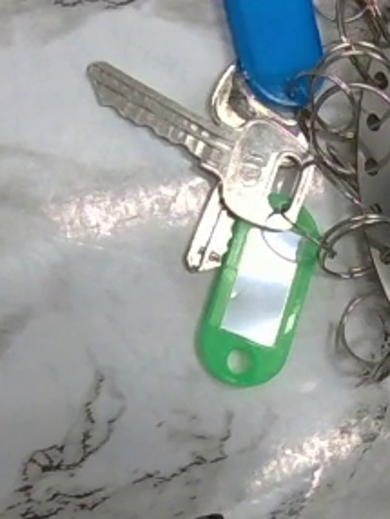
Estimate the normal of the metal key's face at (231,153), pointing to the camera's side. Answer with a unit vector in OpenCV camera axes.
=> x=0.33, y=-0.17, z=-0.93
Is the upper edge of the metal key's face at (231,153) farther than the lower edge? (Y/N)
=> Y
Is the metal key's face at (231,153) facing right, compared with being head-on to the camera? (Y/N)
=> Y
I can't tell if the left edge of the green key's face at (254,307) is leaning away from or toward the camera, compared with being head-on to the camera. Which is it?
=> Toward.
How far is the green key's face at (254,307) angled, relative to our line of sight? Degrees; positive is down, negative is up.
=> -2
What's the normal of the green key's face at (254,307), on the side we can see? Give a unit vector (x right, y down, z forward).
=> x=0.29, y=-0.09, z=-0.95
